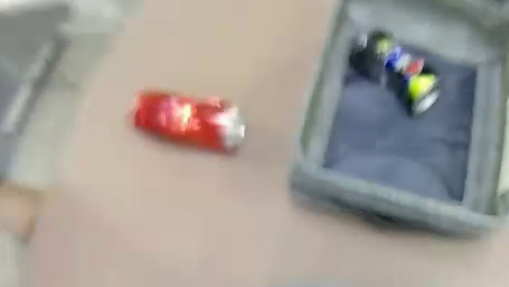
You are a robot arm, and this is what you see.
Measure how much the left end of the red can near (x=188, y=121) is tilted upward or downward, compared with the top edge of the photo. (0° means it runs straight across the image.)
Upward by 14°

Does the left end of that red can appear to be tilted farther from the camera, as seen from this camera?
Yes

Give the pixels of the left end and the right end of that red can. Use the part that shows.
(x=133, y=108) and (x=244, y=136)

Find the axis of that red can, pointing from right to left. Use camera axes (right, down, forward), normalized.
x=-0.94, y=-0.28, z=0.20

